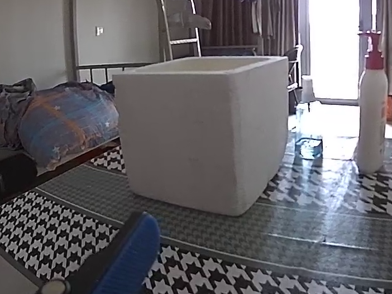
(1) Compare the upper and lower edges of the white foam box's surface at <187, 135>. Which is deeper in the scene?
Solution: the lower edge
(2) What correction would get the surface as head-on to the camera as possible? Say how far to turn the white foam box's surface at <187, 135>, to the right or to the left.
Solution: turn it 35 deg to the right
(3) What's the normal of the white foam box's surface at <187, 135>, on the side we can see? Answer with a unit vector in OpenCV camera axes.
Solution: (-0.52, 0.33, -0.79)
